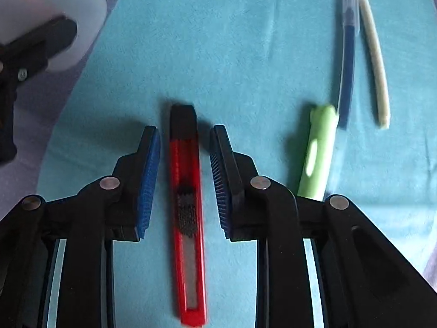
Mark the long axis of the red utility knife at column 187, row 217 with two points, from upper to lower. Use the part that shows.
column 181, row 104 and column 194, row 326
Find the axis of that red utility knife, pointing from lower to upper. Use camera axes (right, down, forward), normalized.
(-0.07, -1.00, -0.03)
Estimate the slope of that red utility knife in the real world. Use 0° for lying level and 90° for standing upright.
3 degrees.
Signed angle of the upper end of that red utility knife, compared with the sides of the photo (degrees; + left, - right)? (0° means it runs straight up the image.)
3
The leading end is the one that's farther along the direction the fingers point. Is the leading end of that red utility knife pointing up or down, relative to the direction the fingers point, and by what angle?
Up by 55 degrees.
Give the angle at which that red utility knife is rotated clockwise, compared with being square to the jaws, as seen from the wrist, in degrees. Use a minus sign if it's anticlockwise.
-4
